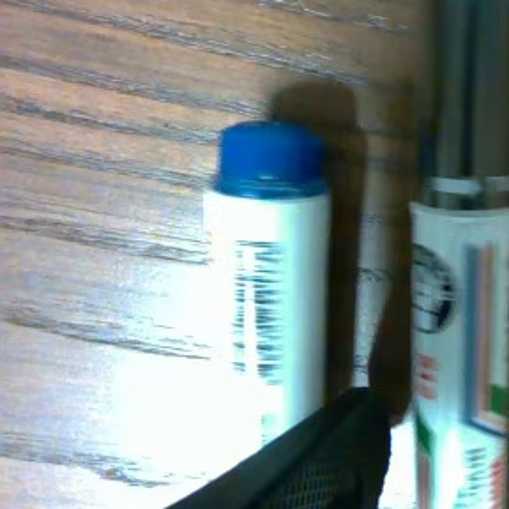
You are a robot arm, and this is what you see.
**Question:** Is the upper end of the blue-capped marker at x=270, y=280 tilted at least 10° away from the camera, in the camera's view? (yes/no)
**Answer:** No.

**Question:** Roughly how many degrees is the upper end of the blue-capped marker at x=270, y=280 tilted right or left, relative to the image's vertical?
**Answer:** 3° left.

